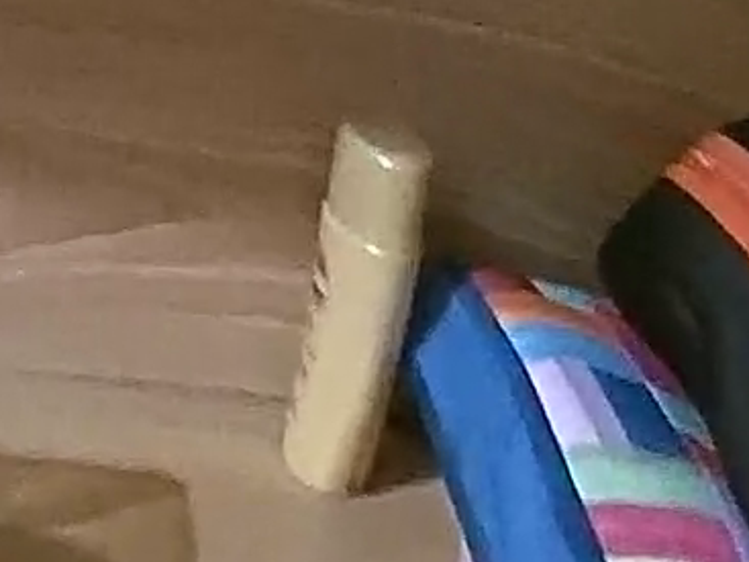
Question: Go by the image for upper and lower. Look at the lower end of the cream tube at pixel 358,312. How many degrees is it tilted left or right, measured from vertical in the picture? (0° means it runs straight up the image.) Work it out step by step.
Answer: Ends: lower 321,494; upper 385,128
Result: Left by 10°

